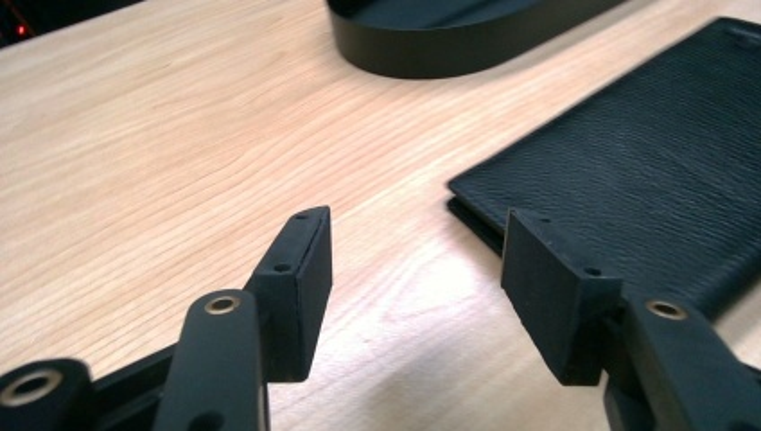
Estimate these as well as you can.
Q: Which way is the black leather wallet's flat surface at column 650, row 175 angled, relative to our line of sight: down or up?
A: Up.
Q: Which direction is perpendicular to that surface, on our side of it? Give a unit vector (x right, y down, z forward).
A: (-0.19, -0.60, -0.78)
